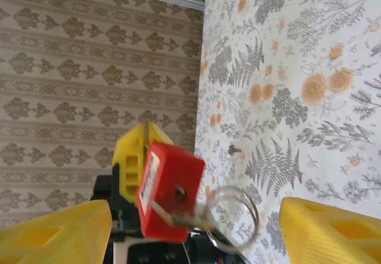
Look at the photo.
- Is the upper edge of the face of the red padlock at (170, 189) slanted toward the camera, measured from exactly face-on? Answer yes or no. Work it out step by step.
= Normal (right, down, forward): (0.11, 0.12, -0.99)
Result: yes
